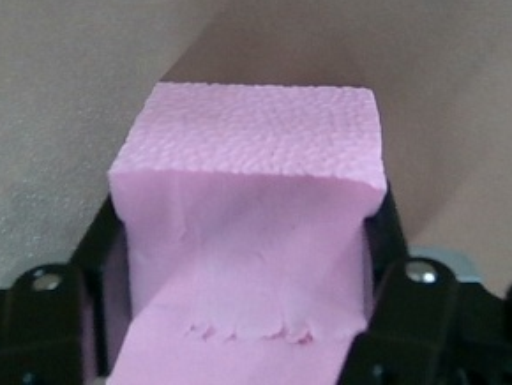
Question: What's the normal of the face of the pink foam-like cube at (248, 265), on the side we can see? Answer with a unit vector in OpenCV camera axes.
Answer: (-0.09, 0.40, -0.91)

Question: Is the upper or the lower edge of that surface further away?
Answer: The lower edge.

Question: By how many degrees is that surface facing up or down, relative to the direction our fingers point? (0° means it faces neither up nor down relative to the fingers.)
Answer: 2° up.

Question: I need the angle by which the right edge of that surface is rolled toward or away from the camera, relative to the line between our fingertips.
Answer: 2° toward the camera.

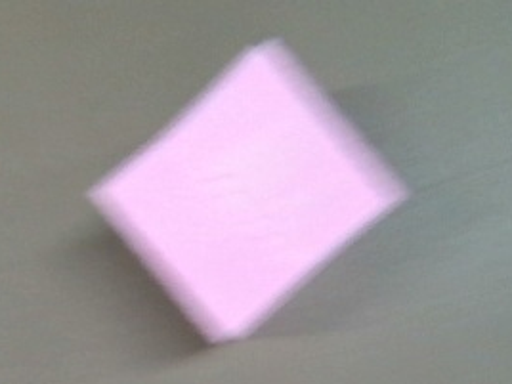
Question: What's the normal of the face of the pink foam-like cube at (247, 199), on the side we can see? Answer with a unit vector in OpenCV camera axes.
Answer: (0.03, -0.21, -0.98)

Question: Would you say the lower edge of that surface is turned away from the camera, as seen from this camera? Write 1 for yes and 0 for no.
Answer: 0

